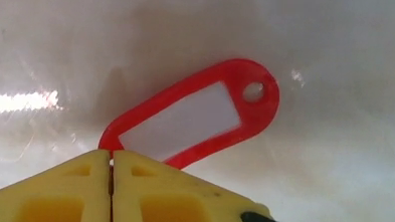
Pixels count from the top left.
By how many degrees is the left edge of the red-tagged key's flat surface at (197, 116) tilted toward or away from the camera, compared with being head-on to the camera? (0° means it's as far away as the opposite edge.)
8° toward

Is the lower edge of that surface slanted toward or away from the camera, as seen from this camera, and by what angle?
30° away

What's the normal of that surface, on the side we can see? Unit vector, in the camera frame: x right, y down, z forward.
x=0.12, y=0.49, z=-0.87

